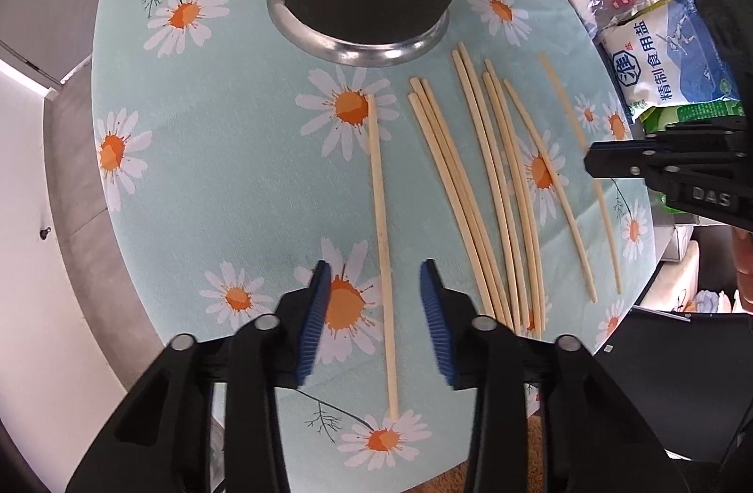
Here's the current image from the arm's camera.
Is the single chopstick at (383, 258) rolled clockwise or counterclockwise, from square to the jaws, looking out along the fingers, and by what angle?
CCW by 5 deg
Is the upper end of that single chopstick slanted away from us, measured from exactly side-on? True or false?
false
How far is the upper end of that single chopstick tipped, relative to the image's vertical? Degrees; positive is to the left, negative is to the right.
4
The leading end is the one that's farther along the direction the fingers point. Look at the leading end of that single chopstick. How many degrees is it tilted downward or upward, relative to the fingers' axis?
up by 72 deg
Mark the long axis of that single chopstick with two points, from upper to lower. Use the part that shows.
(371, 94) and (396, 420)
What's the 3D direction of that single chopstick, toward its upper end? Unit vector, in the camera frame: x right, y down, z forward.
(-0.08, -0.99, -0.12)
